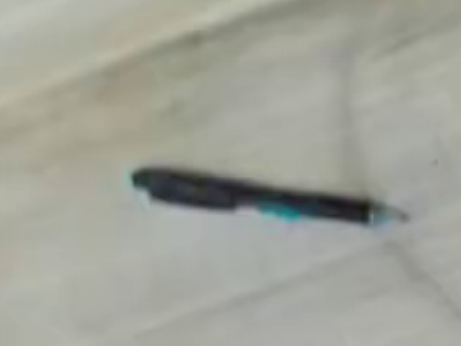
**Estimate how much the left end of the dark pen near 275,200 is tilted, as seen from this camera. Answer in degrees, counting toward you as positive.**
-20

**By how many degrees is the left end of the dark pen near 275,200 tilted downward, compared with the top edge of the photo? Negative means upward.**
-8

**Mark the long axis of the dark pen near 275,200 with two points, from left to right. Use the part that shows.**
131,181 and 406,218

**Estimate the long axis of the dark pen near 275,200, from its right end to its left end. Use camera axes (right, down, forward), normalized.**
[-0.91, -0.14, 0.38]

